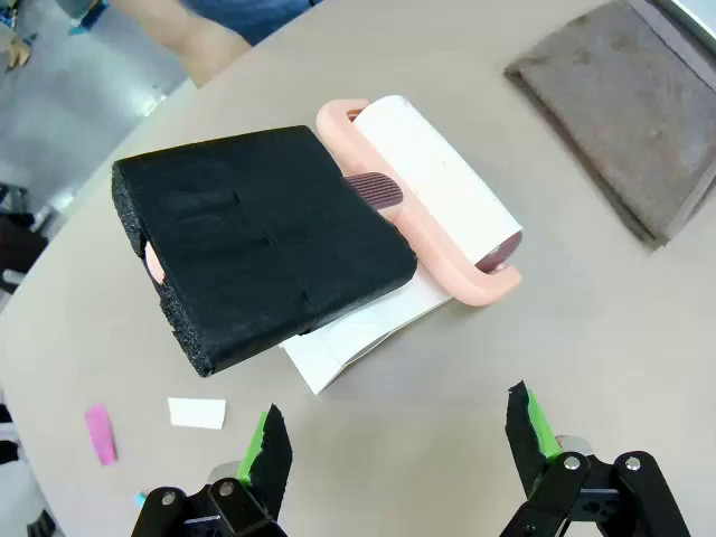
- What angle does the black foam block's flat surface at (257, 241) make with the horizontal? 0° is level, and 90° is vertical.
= 44 degrees
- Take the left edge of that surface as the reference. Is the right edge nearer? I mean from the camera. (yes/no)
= No
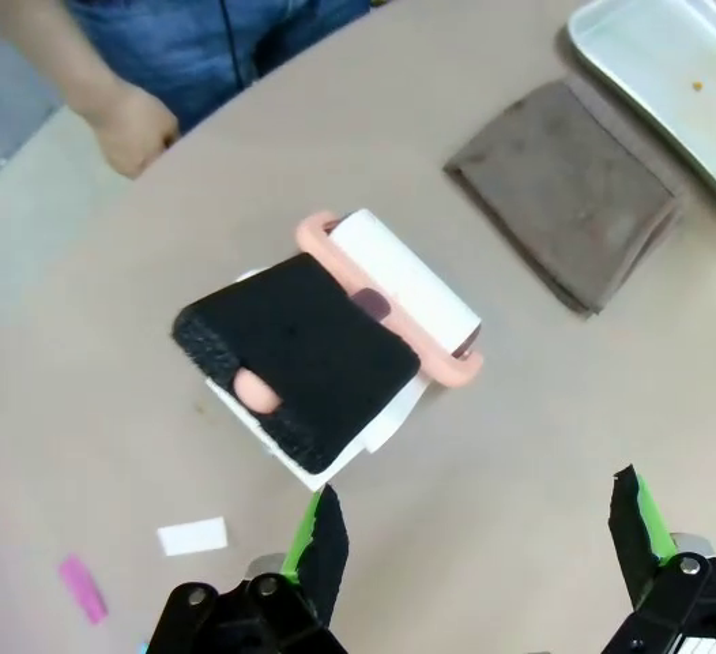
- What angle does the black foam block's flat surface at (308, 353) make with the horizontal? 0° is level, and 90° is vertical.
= 45 degrees
